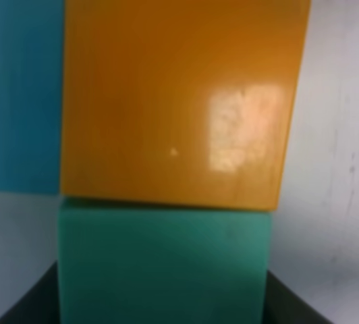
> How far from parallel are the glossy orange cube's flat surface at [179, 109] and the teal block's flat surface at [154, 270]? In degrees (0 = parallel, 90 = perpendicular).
1 degree
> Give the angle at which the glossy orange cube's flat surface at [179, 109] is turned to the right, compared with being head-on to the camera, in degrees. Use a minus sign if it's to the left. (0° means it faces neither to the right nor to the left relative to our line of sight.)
5
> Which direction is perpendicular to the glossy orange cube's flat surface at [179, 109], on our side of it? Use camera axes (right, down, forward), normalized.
[0.09, 0.21, -0.97]
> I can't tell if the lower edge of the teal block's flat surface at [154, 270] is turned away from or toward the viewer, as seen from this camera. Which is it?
away
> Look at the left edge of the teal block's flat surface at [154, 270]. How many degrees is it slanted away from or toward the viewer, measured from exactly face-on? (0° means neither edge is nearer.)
3 degrees toward
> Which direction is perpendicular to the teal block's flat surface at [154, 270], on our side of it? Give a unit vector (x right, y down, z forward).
[0.11, 0.22, -0.97]
